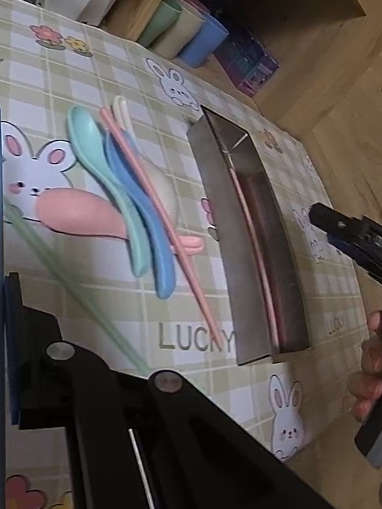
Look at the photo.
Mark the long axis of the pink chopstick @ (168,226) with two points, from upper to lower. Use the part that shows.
(102,108) and (221,350)
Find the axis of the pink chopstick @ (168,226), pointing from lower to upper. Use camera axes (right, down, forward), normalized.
x=-0.44, y=-0.88, z=-0.17
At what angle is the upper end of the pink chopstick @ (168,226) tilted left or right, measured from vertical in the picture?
26° left.
